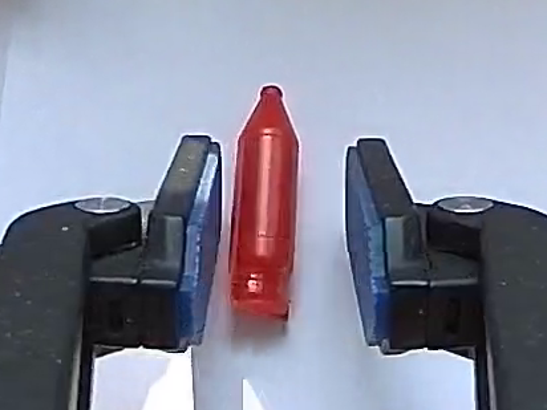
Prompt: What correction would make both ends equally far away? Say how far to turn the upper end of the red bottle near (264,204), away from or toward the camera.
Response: Turn it toward the camera by 26°

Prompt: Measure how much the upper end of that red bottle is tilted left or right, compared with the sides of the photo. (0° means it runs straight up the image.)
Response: Right by 4°

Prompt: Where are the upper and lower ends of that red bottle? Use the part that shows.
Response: (272,85) and (257,323)

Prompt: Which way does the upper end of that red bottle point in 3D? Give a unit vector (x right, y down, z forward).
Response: x=0.05, y=-0.90, z=0.43

